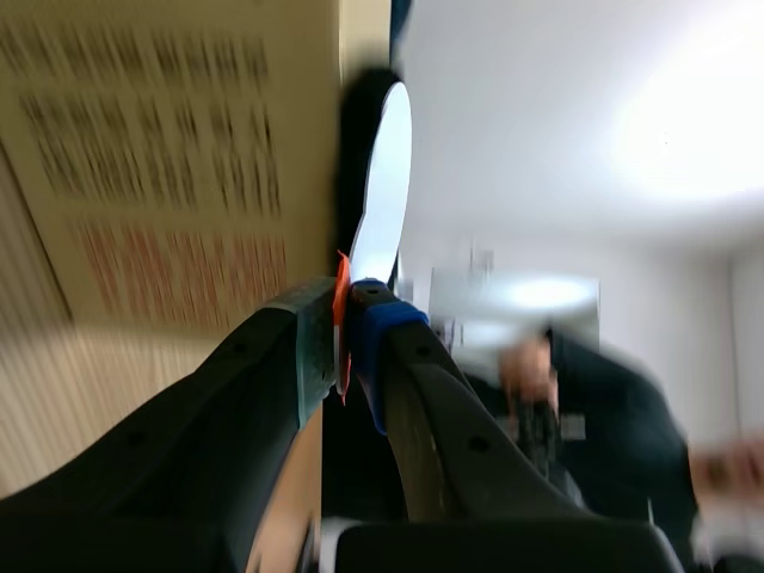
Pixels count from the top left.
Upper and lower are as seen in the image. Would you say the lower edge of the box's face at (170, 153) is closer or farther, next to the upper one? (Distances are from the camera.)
Farther
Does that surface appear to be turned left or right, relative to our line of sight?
Left
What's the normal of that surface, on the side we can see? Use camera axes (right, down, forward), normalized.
[-0.14, 0.55, -0.82]
